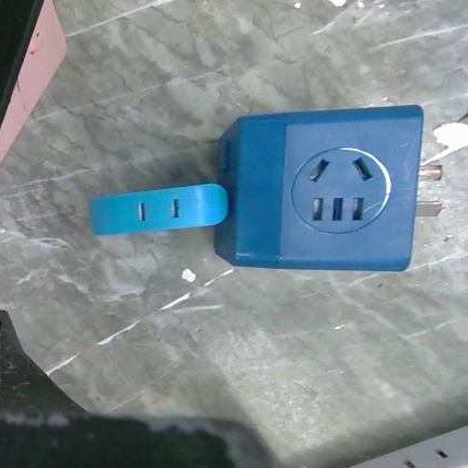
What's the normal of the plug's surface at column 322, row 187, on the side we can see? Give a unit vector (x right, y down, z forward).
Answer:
[0.16, 0.04, -0.99]
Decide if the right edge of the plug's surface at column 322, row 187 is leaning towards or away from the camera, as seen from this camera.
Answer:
away from the camera
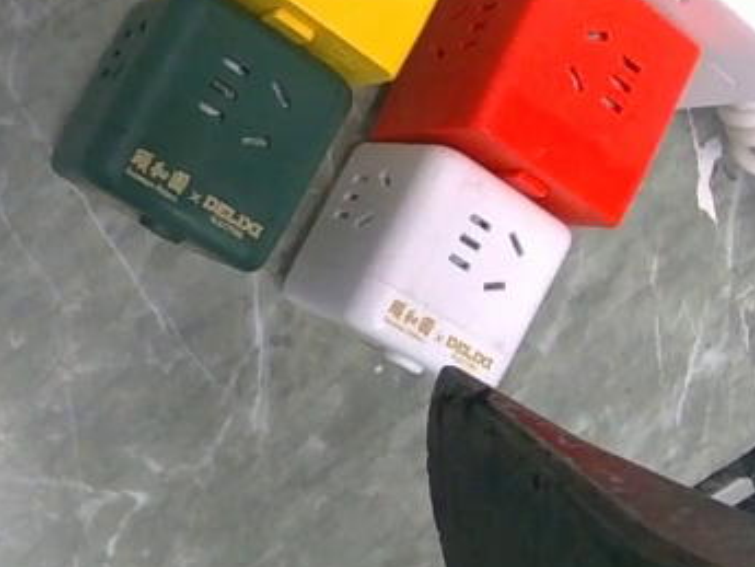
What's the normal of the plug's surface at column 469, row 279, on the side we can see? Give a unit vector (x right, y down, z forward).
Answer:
[0.49, 0.15, -0.86]
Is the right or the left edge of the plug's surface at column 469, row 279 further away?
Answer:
the right edge
